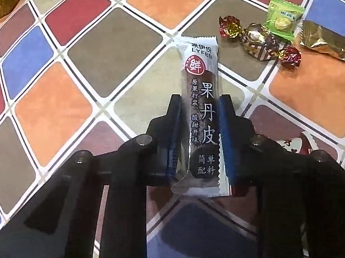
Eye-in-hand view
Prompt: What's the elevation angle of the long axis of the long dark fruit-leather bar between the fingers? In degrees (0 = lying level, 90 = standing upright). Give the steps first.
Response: Ends: upper x=198, y=36; lower x=202, y=196
Axis, lower to upper (right, down, forward): [0.03, -0.97, 0.24]
Up: [-0.16, -0.23, -0.96]
Result: 1 deg

